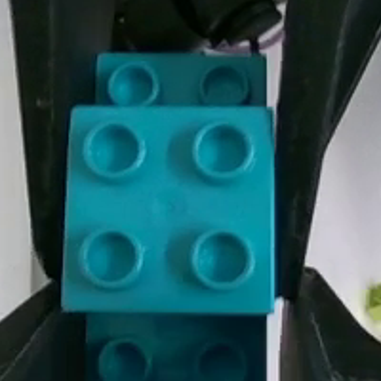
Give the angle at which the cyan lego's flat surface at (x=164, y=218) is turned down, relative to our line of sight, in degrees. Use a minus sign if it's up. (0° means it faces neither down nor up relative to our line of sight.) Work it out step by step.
Normal (right, down, forward): [-0.08, -0.17, -0.98]
Result: -8
